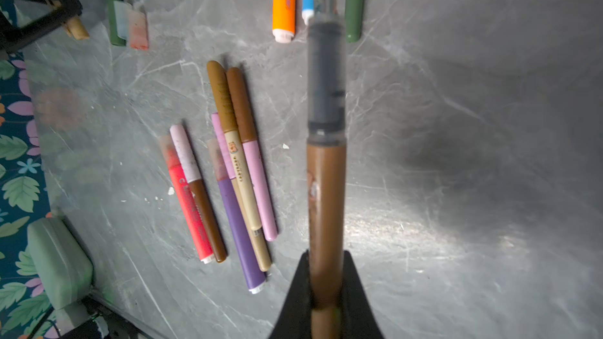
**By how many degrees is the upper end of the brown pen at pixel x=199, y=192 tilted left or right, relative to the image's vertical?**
left by 20 degrees

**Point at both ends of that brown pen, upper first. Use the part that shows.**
x=175, y=124 and x=223, y=260

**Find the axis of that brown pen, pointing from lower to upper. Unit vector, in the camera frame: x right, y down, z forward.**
x=-0.38, y=-0.92, z=-0.03

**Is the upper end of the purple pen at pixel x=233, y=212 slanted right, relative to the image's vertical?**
no

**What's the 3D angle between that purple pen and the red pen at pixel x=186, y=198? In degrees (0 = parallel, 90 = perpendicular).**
10 degrees

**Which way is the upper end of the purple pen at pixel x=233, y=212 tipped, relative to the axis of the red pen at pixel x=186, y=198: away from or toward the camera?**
toward

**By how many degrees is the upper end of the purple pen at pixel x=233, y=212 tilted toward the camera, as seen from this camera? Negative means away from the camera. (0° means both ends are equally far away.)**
6

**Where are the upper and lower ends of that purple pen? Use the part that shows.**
x=211, y=139 and x=257, y=292

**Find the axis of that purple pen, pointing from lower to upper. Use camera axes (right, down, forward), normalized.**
x=-0.33, y=-0.94, z=-0.03

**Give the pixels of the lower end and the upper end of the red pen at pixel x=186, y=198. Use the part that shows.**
x=208, y=262 and x=164, y=135

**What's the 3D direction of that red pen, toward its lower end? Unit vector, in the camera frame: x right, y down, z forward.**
x=0.43, y=0.90, z=-0.09

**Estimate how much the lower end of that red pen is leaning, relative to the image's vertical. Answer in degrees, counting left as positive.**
-19

